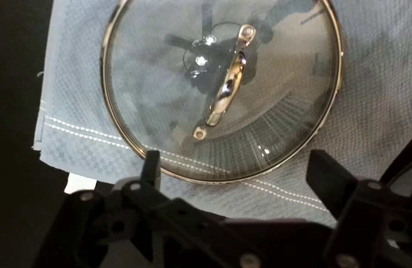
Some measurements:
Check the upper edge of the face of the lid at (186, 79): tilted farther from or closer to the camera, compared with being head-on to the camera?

Closer to the camera.

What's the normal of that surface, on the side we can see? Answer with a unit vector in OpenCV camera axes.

[0.02, 0.34, -0.94]

